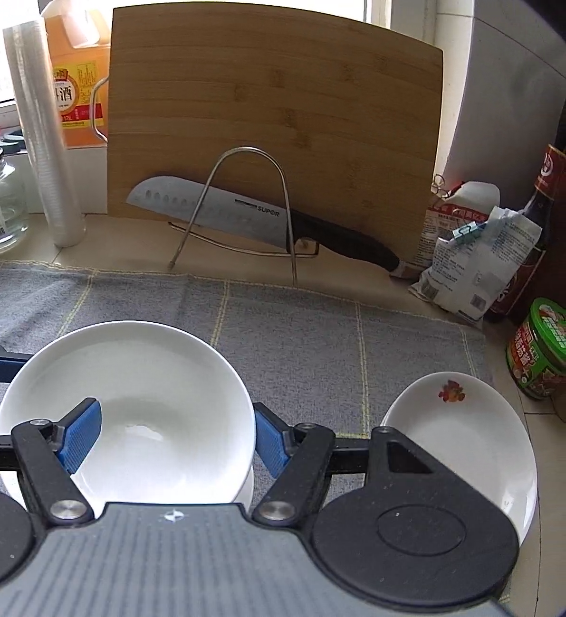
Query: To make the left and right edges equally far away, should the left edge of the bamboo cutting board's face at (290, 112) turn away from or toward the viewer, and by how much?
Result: turn it 5 degrees away from the viewer
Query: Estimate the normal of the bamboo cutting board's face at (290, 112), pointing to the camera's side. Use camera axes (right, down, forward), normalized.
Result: (0.03, 0.45, -0.89)
